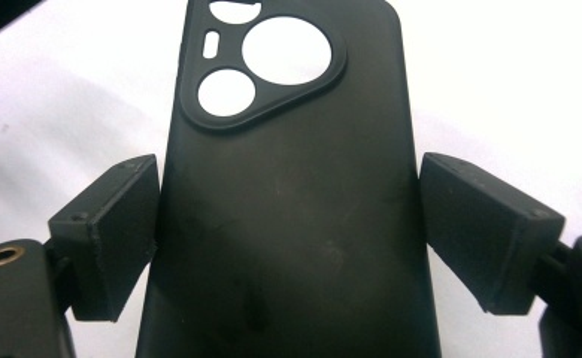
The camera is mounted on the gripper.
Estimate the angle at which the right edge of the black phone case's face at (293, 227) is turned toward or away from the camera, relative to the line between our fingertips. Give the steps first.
Normal (right, down, forward): [0.03, -0.35, -0.94]
Line between the fingertips: [1.00, 0.01, 0.09]
Result: 3 degrees toward.
